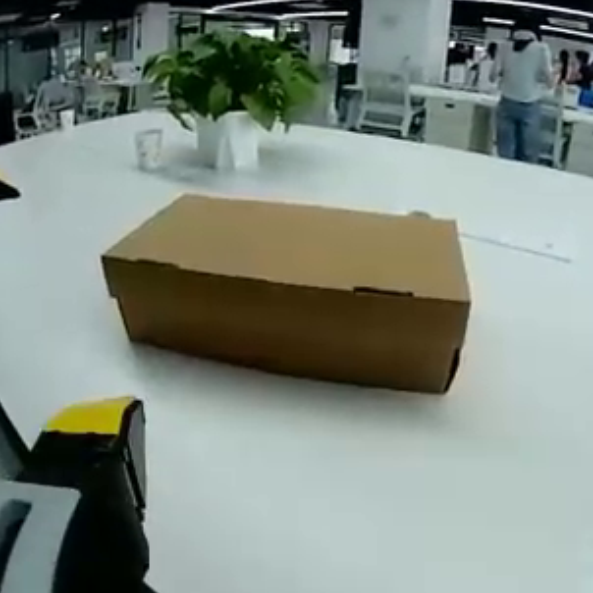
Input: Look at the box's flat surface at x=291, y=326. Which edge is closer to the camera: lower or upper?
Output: Upper.
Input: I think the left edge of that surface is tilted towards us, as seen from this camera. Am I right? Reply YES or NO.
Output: NO
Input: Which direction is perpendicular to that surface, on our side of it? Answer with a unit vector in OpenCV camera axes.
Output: [-0.27, 0.55, -0.79]
